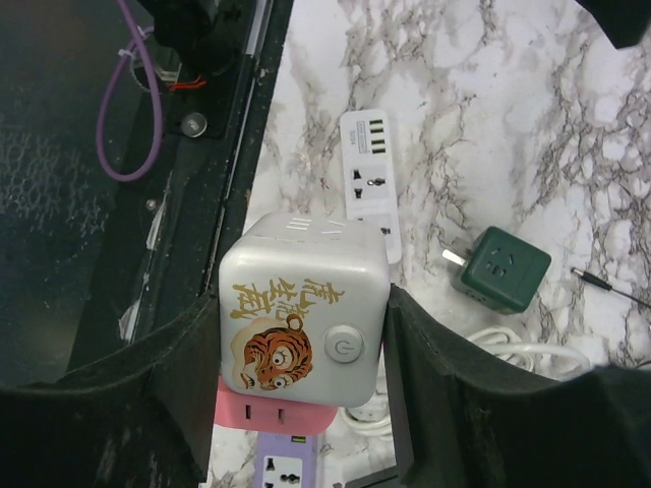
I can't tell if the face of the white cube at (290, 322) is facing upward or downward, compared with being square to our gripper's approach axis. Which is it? up
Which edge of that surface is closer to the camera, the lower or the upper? upper
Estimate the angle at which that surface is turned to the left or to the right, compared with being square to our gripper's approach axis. left by 3 degrees
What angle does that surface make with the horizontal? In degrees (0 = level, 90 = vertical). 30 degrees
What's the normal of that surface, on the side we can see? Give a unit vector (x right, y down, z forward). (-0.06, 0.29, -0.95)
